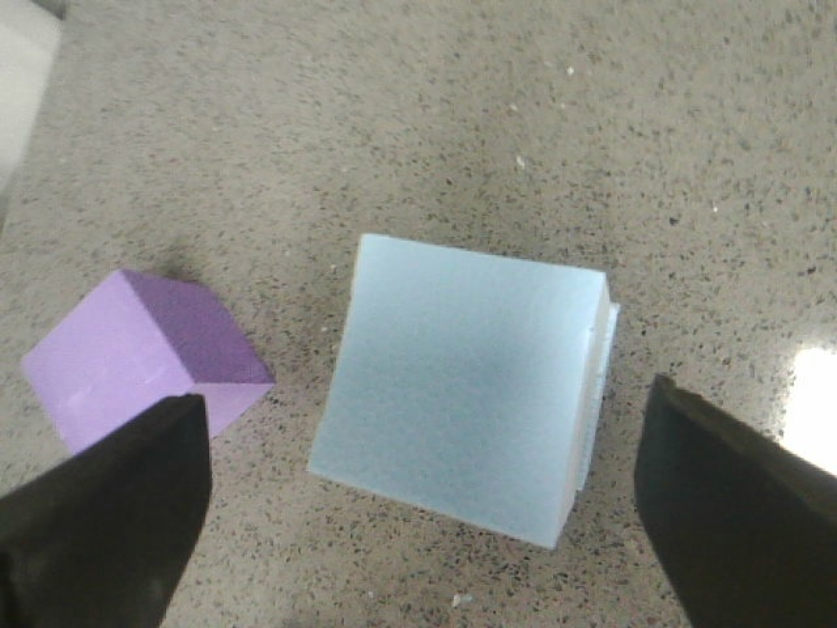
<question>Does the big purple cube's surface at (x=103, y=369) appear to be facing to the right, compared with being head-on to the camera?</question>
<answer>No.</answer>
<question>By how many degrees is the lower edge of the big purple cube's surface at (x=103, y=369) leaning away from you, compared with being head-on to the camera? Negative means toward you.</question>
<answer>-3</answer>
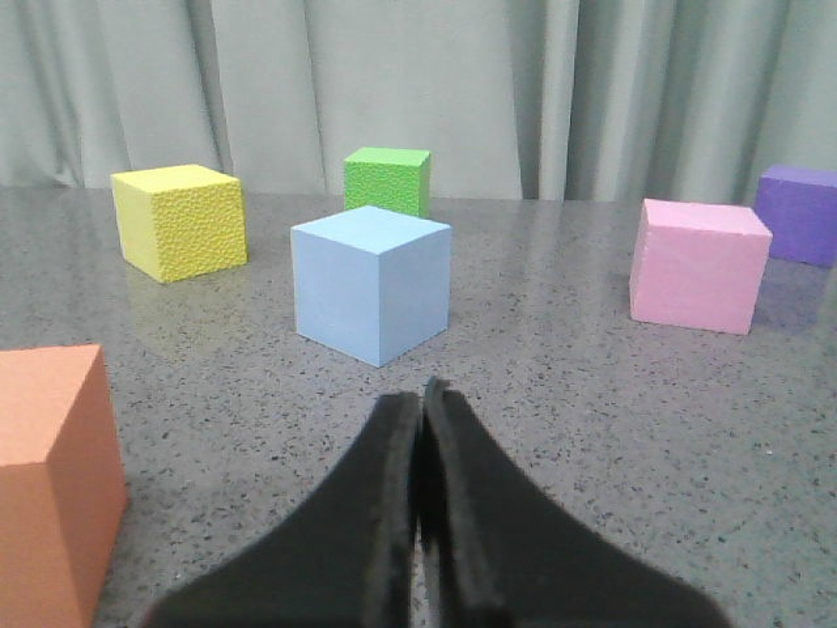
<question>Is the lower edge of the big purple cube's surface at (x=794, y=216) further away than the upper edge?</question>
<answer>Yes.</answer>
